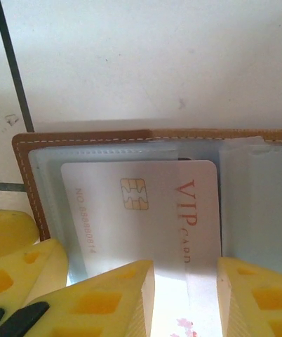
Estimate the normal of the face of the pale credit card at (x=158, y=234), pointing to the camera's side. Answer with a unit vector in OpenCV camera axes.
[-0.38, 0.35, -0.86]
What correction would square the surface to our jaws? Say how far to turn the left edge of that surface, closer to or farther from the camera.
turn it closer to the camera by 15°
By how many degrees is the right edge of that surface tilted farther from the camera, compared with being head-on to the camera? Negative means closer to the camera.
-22
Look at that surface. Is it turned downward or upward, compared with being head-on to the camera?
downward
